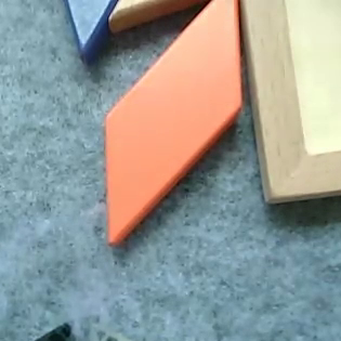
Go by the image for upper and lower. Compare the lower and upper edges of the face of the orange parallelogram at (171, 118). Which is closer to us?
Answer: the lower edge
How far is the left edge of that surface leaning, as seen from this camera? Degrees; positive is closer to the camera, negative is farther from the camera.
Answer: -1
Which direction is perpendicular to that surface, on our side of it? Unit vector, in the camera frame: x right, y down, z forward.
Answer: [-0.01, -0.25, -0.97]
